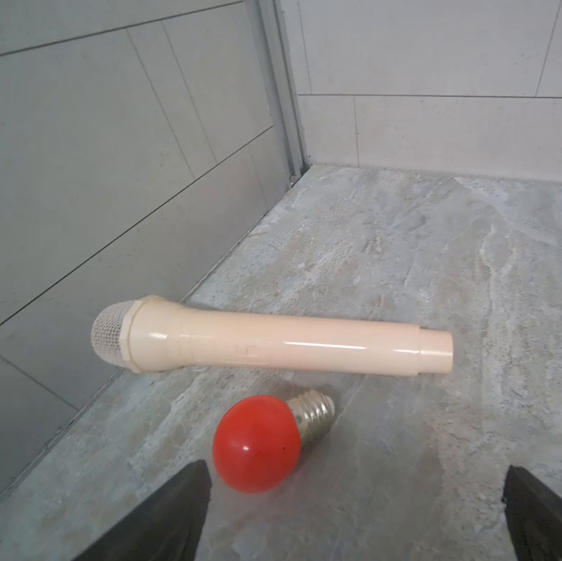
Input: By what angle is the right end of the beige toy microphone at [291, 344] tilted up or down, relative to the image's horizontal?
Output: Down by 3°
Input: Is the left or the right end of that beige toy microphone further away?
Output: The left end
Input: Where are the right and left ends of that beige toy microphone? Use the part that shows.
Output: [452, 354] and [91, 332]
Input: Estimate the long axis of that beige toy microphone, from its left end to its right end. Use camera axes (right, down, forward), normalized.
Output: [0.95, 0.04, -0.30]
